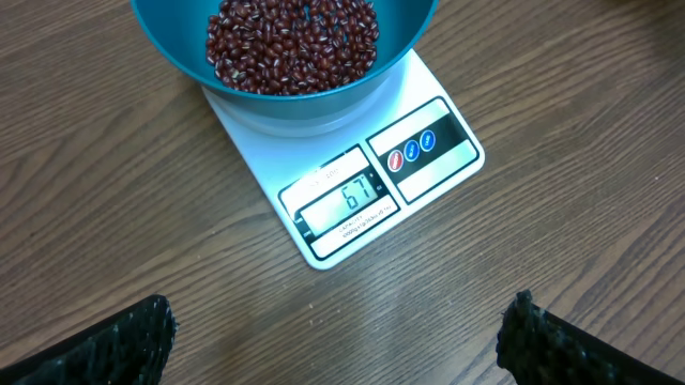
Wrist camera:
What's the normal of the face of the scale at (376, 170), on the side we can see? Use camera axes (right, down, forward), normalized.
[0.07, -0.14, -0.99]

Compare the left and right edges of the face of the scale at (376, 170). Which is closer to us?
The left edge.

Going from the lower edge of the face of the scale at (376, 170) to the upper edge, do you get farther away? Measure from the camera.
Yes.

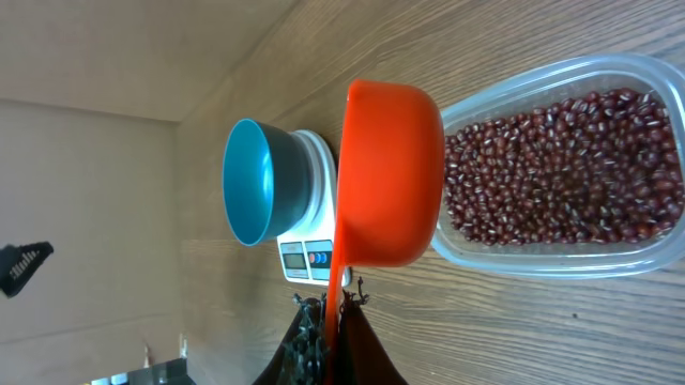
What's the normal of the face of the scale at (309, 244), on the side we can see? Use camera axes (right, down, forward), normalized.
[-0.76, 0.11, -0.64]

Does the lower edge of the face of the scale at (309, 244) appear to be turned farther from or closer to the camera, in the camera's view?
Farther from the camera.

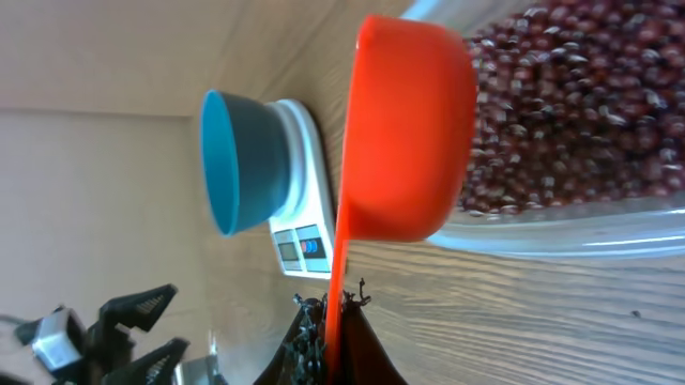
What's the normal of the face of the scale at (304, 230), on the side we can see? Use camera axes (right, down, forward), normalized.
[-0.81, 0.20, -0.55]

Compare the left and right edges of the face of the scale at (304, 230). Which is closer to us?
The right edge.

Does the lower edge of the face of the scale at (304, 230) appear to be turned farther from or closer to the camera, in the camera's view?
Farther from the camera.

